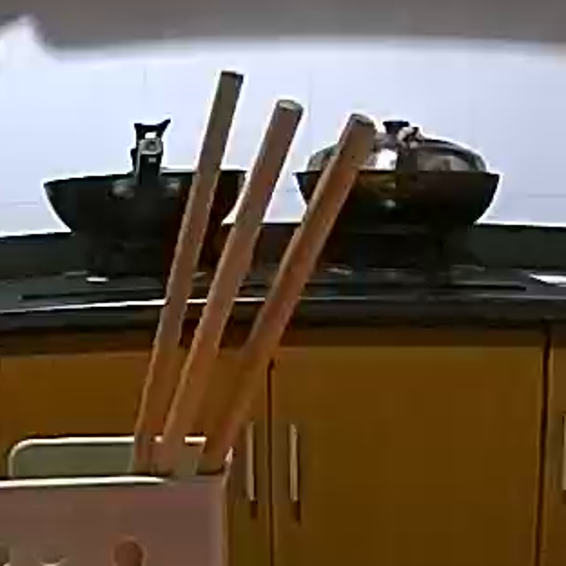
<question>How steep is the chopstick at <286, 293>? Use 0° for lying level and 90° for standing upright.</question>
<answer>63 degrees</answer>
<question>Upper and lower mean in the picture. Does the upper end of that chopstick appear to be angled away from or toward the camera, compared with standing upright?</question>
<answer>toward</answer>
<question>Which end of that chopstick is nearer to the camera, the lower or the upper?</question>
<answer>upper</answer>
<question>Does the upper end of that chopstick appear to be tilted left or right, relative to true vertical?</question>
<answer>right</answer>
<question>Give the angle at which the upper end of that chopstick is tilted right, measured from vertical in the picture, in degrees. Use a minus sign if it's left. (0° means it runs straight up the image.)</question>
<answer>24</answer>
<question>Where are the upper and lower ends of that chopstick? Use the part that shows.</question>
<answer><365, 117> and <209, 472></answer>
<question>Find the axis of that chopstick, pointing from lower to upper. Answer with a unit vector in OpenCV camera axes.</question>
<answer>[0.38, -0.89, -0.26]</answer>
